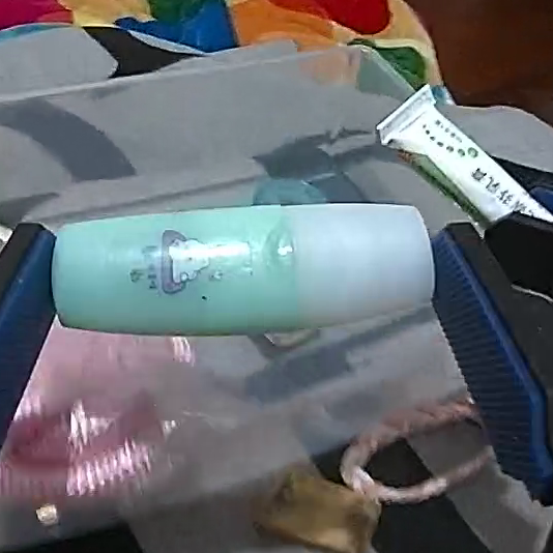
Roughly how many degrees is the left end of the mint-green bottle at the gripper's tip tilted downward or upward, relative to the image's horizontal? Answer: 3° down.
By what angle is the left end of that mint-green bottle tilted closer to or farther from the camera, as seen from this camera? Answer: 6° closer.
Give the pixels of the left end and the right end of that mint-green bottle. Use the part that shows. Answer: (52, 276) and (431, 257)
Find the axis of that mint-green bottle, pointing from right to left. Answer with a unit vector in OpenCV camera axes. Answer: [-0.99, 0.06, -0.15]
